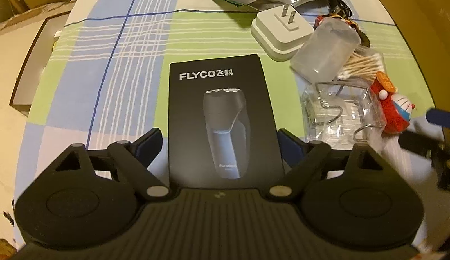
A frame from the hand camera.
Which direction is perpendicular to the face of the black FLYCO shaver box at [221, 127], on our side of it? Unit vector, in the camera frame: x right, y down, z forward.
x=-0.01, y=-0.30, z=-0.95

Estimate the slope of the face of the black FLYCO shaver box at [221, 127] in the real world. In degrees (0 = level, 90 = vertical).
2°.

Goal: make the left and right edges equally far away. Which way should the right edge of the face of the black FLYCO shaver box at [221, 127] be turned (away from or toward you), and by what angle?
Turn it away from me by 1°.

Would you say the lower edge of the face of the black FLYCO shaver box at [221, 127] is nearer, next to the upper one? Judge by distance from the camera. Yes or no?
Yes.

